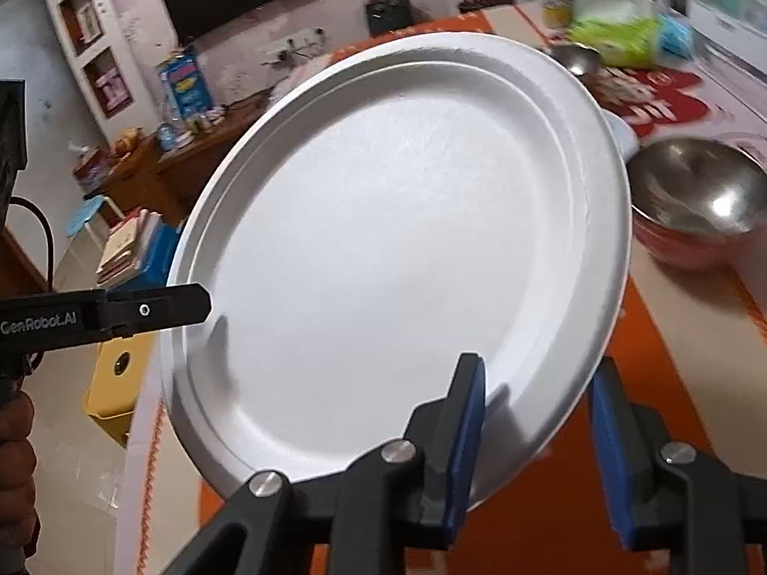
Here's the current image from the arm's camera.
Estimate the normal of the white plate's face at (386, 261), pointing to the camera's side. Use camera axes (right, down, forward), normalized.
[-0.52, -0.35, -0.78]
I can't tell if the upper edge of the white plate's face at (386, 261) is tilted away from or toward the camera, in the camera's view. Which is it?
Away from the camera
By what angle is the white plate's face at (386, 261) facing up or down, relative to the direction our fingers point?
Up by 40°
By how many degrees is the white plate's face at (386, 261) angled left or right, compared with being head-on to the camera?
Left by 34°
